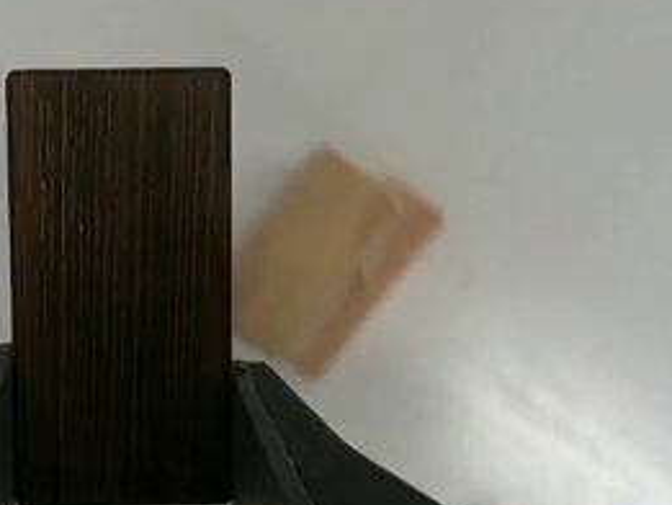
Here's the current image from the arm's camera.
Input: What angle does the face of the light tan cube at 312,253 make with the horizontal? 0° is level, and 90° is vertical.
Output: 1 degree
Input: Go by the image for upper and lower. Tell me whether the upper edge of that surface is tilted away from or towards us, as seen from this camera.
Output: Away
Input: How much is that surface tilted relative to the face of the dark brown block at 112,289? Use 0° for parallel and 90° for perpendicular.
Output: 23 degrees
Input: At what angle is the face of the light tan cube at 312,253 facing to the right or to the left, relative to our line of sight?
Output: 3 degrees left
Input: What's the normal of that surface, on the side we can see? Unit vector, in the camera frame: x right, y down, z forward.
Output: (-0.03, -0.18, -0.98)
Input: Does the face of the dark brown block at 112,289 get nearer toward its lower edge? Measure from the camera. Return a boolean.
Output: False
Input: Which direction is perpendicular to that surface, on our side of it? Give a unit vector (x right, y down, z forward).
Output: (0.20, 0.14, -0.97)
